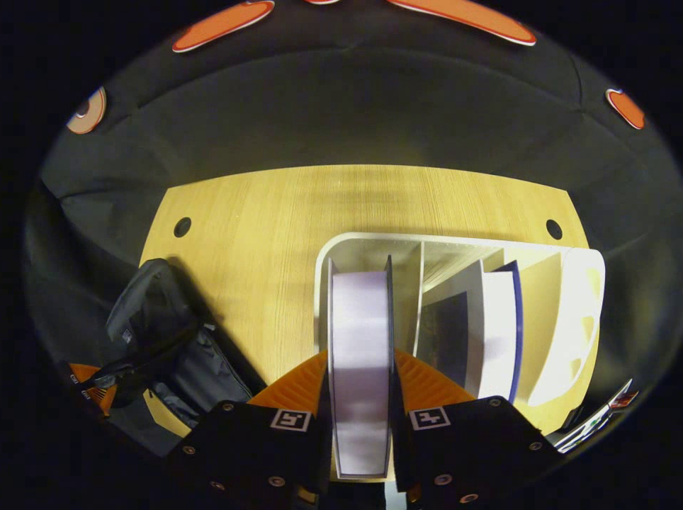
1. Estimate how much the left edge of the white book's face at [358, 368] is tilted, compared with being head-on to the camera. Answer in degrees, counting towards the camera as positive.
-3
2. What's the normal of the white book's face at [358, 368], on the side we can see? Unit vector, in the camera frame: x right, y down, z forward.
[-0.12, -0.48, -0.87]
